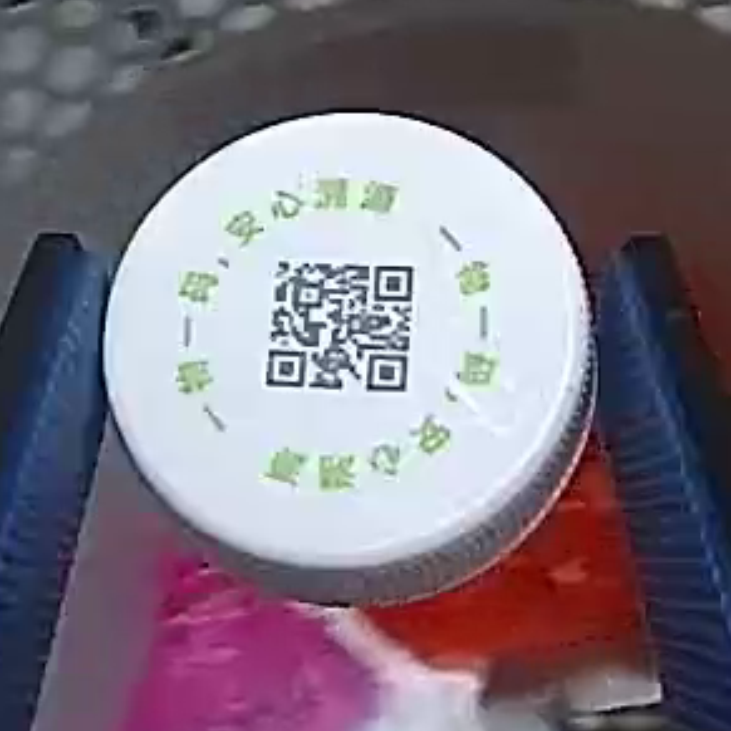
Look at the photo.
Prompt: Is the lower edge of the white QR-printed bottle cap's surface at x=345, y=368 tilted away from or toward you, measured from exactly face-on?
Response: toward

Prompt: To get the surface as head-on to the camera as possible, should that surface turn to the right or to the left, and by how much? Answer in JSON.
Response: {"turn": "right", "degrees": 6}

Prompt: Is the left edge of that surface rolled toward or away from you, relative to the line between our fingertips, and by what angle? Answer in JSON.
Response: {"direction": "away", "degrees": 6}

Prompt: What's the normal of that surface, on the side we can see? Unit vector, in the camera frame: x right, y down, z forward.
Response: (-0.09, -0.35, -0.93)

